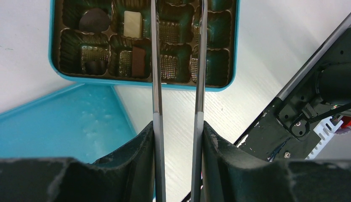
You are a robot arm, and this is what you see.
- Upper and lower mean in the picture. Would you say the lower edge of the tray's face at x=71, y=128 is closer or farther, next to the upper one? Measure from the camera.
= Farther.
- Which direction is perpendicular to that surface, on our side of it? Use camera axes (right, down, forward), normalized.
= [0.17, 0.08, -0.98]
